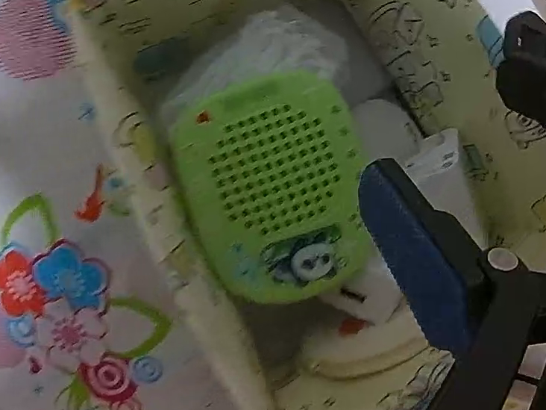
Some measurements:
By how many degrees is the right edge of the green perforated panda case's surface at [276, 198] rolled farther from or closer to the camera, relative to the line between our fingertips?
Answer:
7 degrees closer to the camera
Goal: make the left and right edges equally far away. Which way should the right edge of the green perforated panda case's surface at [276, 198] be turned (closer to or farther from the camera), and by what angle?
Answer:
turn it 7 degrees closer to the camera
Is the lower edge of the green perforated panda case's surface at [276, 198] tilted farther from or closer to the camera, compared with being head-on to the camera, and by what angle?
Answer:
4 degrees farther from the camera
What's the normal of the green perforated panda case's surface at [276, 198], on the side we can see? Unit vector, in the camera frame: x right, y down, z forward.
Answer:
(0.12, 0.08, -0.99)
